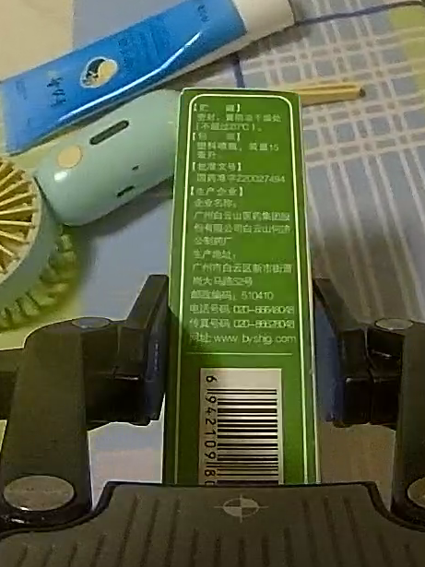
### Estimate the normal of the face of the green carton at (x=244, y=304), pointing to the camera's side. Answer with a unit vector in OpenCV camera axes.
(-0.01, -0.36, -0.93)

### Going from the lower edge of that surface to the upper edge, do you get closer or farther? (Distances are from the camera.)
farther

